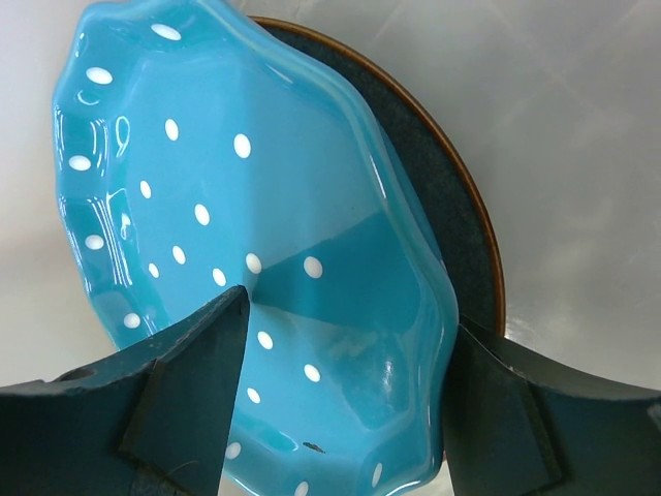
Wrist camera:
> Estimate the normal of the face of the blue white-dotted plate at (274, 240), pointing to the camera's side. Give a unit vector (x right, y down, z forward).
(-0.55, 0.30, -0.78)
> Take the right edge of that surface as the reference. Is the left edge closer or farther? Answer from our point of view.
farther
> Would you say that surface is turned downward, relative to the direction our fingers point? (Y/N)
N
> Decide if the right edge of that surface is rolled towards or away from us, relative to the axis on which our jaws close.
towards
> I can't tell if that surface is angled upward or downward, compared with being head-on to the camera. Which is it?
down
